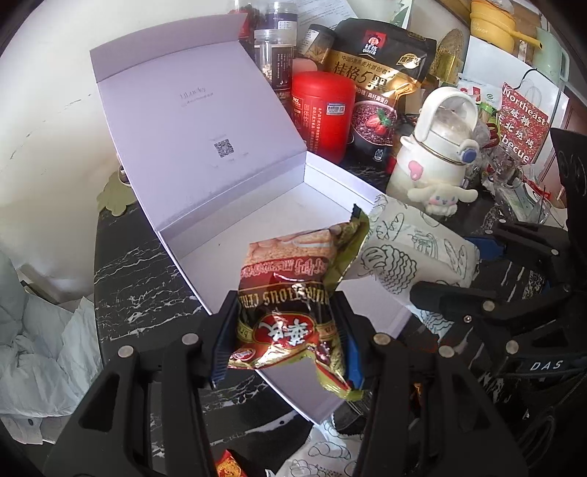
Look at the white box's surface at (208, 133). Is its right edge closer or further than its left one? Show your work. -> Normal (right, down, forward): x=0.51, y=-0.05, z=-0.86
Result: Further
